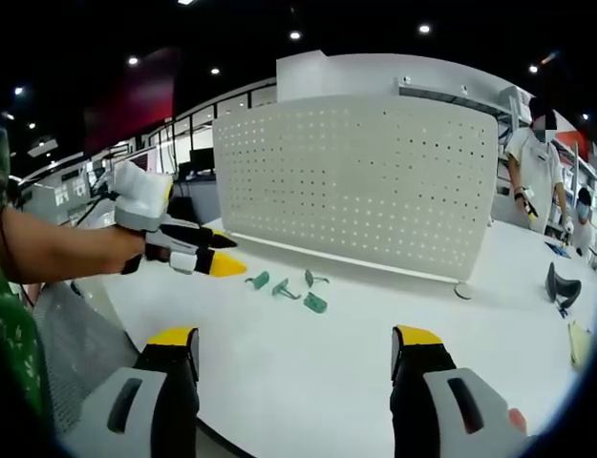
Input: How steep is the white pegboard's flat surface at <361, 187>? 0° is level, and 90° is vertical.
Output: 90 degrees.
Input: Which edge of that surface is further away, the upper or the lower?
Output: Lower.
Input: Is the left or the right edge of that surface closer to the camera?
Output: Right.
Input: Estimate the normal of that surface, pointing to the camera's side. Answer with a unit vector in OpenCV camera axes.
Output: x=-0.46, y=0.35, z=-0.82
